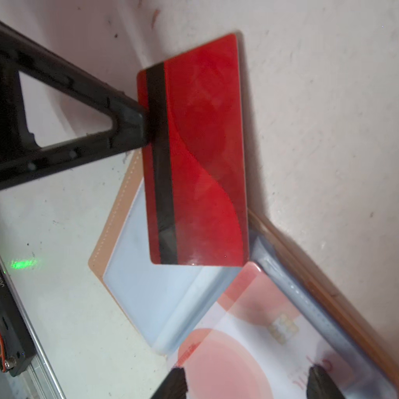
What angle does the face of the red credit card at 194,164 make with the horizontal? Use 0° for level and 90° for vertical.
5 degrees.
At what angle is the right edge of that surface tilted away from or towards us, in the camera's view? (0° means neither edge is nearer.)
39 degrees towards.
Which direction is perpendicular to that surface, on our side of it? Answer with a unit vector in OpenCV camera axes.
[-0.61, 0.02, -0.79]
